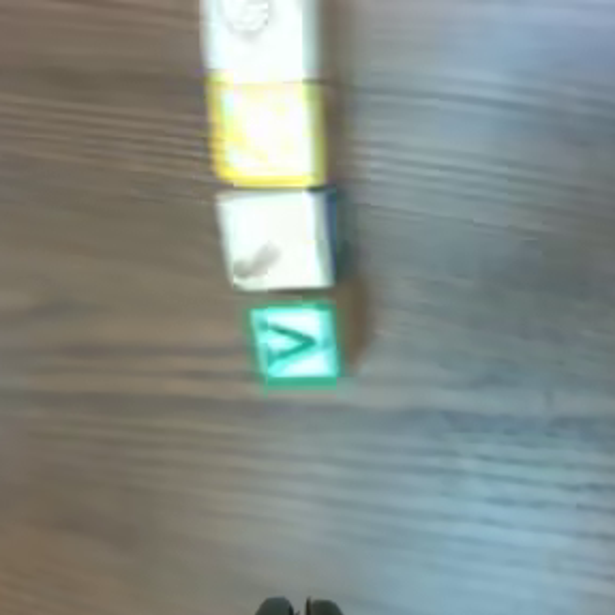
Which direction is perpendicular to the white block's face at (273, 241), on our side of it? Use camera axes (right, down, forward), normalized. x=-0.32, y=0.28, z=-0.90
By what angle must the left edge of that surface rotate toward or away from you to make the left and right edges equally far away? turn it toward me by 22 degrees
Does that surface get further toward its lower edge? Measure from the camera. yes
